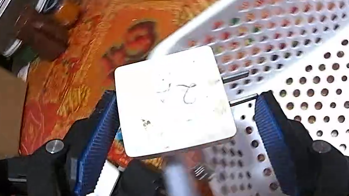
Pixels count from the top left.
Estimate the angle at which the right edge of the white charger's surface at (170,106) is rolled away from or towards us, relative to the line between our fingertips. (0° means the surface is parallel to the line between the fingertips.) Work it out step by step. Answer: Normal (right, down, forward): [-0.17, -0.29, -0.94]
Line between the fingertips: [1.00, 0.01, -0.04]
Result: Towards by 8°
